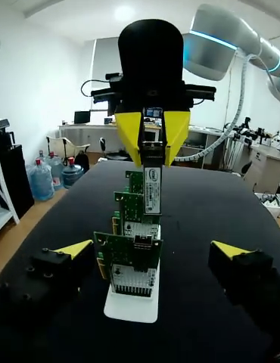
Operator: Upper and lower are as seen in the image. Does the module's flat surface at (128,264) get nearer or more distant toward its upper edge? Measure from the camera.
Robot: nearer
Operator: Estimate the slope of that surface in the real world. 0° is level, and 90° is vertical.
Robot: 85°
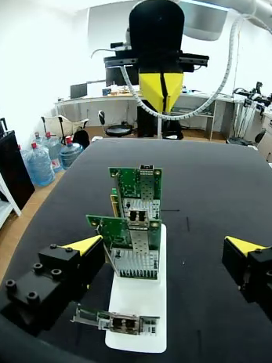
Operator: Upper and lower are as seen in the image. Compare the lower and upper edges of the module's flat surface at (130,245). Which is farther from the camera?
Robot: lower
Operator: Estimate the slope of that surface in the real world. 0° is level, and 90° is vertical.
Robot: 88°
